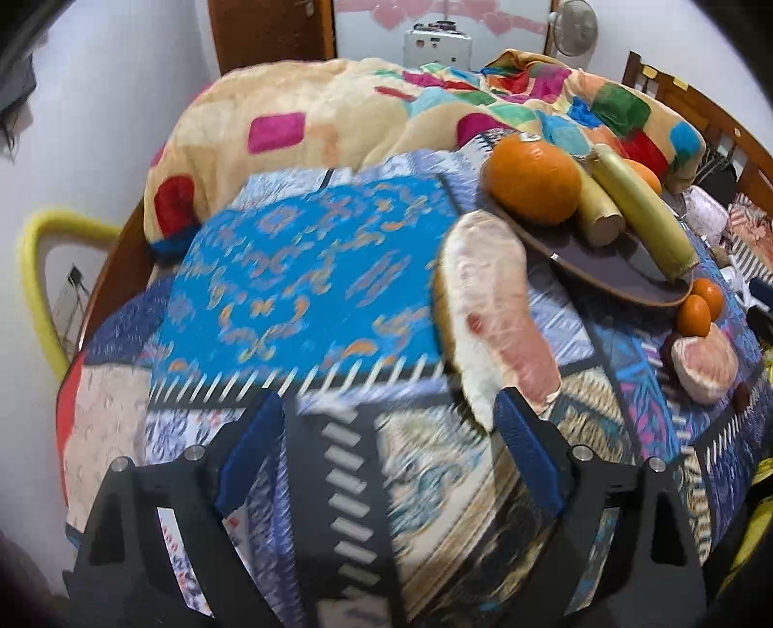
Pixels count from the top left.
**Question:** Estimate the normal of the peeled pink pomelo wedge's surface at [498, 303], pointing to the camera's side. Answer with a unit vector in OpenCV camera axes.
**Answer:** (0.08, -0.42, -0.90)

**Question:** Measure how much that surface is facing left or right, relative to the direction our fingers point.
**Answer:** Right by 5°.

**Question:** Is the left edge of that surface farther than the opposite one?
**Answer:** Nope.

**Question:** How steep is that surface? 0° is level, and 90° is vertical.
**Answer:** 12°.

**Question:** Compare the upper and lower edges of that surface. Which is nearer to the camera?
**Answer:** The lower edge.

